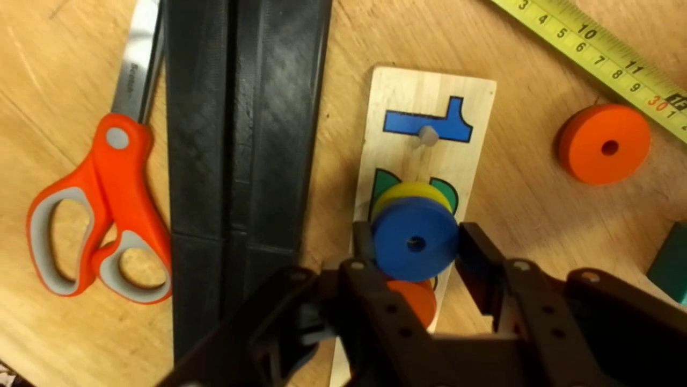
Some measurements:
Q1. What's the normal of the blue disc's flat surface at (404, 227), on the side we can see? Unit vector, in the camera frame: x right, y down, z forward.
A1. x=0.00, y=0.30, z=-0.95

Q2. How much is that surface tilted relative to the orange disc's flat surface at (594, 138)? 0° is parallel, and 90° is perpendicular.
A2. 6 deg.

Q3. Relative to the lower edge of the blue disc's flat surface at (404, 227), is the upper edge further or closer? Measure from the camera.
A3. Closer.

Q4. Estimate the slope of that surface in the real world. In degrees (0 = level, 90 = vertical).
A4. 6 deg.

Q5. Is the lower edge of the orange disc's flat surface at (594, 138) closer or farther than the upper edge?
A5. Farther.

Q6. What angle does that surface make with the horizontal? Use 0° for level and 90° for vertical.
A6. 1 deg.

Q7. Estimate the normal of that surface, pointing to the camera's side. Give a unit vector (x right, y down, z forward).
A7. x=-0.04, y=0.38, z=-0.92

